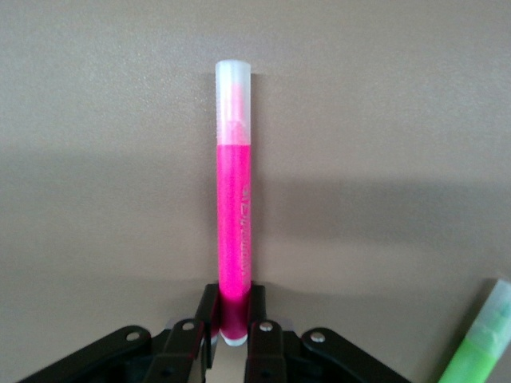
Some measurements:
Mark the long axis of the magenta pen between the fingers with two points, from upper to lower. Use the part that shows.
(233, 60) and (234, 345)

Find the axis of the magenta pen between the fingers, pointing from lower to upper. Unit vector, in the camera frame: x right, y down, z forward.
[0.01, -0.99, -0.13]

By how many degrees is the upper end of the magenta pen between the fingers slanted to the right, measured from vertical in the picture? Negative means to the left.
0

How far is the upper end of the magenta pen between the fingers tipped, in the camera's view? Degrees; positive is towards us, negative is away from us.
11

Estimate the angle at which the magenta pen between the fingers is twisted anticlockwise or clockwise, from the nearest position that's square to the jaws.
1° clockwise

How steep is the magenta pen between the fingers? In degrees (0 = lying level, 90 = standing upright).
2°

